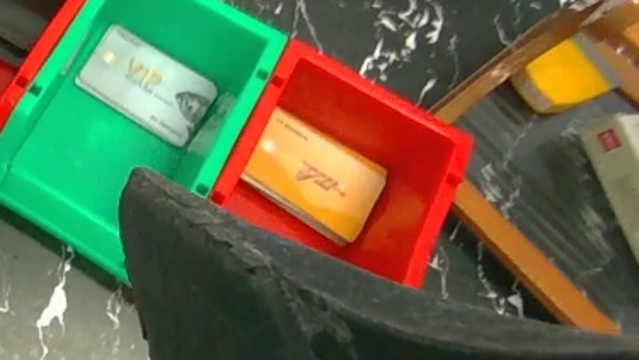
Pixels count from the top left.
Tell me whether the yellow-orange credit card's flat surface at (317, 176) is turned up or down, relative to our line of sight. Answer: Up.
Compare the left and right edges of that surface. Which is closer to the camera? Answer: Left.
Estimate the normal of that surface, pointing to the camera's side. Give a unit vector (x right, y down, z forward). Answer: (0.45, -0.28, -0.85)
